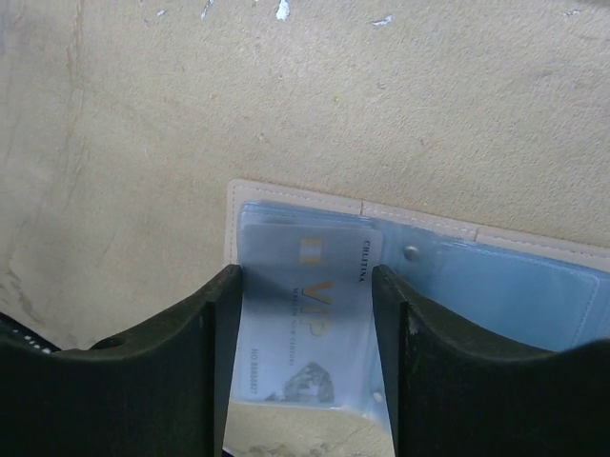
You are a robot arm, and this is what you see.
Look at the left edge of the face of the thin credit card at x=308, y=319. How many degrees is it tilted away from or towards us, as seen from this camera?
Away by 6°.
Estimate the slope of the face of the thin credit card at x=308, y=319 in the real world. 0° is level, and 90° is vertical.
14°.
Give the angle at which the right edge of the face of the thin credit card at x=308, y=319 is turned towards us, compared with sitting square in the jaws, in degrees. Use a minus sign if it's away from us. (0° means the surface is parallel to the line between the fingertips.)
5
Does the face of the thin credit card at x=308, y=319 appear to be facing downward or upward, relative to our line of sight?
Down.
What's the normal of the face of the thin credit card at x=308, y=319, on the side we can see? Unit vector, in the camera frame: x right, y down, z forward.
x=-0.10, y=0.29, z=-0.95
